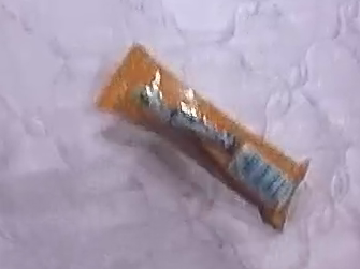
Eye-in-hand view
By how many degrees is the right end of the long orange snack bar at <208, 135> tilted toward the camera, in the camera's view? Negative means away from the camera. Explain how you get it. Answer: Ends: right <299, 203>; left <116, 67>
Axis, left to right (right, down, forward): (0.79, 0.59, -0.16)
Result: 7
